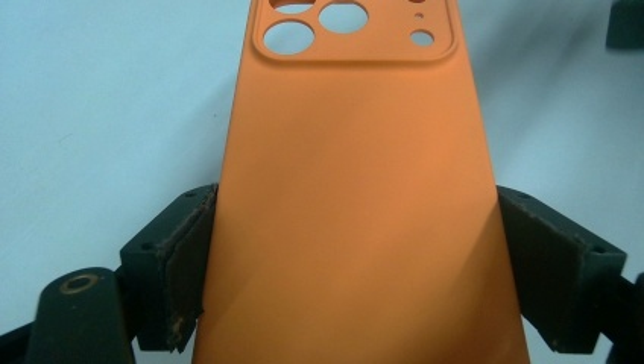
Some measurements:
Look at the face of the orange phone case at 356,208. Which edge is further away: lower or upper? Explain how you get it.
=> Normal (right, down, forward): [0.00, -0.39, -0.92]
Result: Upper.
